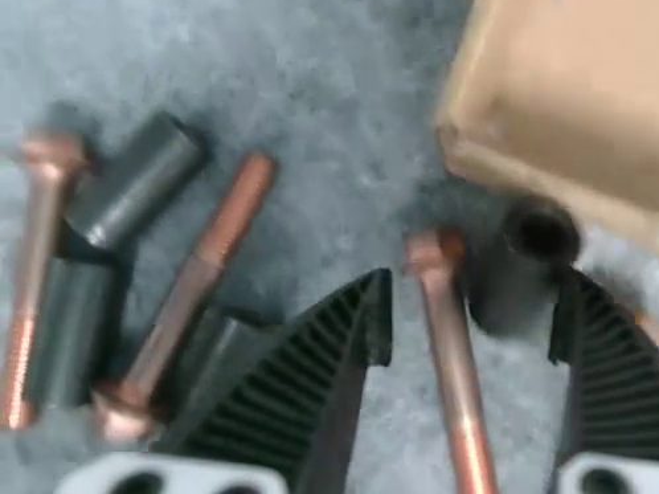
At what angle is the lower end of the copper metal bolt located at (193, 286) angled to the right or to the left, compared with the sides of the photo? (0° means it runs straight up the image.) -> 29 deg left
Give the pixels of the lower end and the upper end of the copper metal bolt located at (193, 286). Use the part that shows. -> (109, 440) and (266, 156)
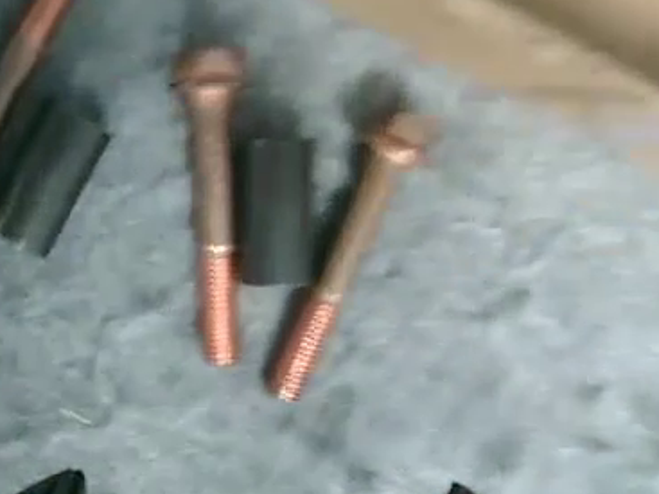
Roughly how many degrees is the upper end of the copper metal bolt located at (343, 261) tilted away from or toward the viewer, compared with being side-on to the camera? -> 4 deg toward
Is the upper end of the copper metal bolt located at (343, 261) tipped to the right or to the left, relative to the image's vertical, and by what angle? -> 24 deg right
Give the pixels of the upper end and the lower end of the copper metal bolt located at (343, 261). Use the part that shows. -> (410, 112) and (281, 399)
